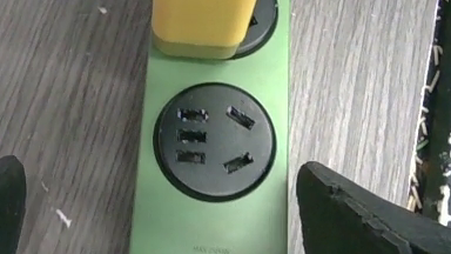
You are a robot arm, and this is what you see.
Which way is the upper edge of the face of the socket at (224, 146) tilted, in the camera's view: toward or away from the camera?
Away.
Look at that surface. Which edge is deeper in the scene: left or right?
Right.
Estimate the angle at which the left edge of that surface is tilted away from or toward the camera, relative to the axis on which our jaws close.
Toward by 3°.
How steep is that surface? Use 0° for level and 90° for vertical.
1°.
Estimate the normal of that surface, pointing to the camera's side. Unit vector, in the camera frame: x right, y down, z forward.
x=0.16, y=-0.25, z=-0.95
